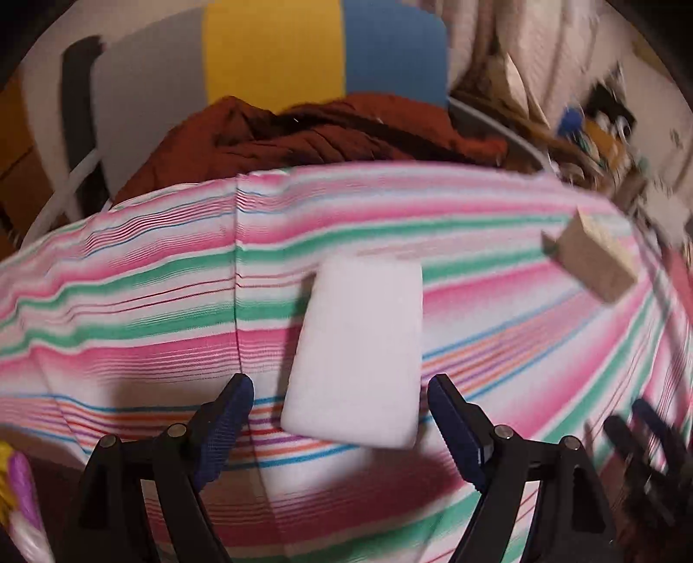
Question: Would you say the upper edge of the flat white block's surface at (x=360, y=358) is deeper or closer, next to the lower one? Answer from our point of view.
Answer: Deeper

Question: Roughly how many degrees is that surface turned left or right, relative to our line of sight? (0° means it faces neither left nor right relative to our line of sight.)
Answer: Right by 4 deg

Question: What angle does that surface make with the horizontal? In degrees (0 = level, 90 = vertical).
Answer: 7 deg

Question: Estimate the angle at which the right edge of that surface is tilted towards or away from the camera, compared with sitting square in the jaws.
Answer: Towards by 1 deg

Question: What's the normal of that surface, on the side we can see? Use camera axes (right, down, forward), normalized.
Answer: (0.02, -0.56, -0.83)

